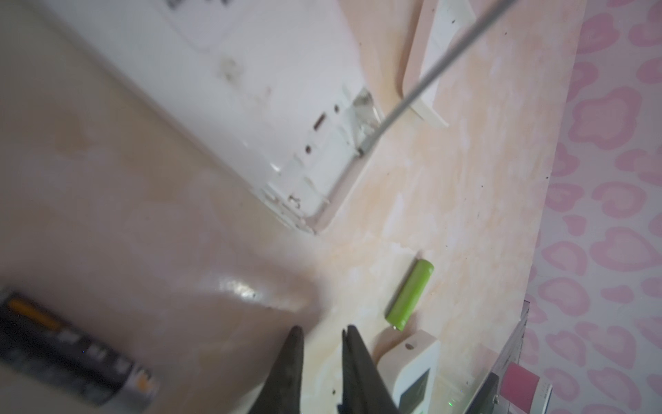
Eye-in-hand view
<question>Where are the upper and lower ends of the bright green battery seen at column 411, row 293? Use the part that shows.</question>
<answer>column 427, row 260 and column 393, row 327</answer>
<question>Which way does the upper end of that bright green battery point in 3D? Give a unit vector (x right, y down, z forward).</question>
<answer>[0.55, -0.80, 0.24]</answer>
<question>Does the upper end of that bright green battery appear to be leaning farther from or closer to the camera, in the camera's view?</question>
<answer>Farther from the camera</answer>
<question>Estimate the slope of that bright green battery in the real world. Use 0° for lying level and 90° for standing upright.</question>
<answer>2°</answer>
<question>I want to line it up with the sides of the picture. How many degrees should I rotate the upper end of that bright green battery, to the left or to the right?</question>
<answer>Turn it 27° to the left</answer>
